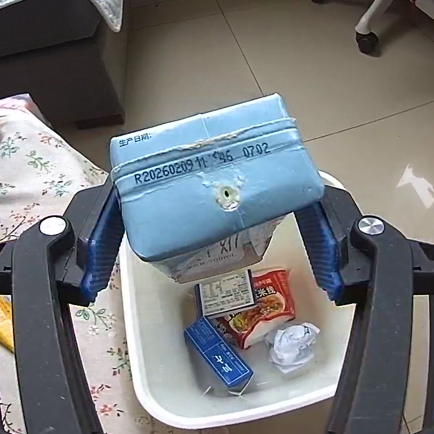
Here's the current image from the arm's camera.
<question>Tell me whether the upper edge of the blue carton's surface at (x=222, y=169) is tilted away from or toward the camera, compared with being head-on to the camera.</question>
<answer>away from the camera</answer>
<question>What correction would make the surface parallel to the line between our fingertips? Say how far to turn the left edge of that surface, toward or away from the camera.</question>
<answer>0 deg</answer>
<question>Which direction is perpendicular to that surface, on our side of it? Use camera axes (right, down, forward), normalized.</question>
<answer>[0.01, -0.27, -0.96]</answer>
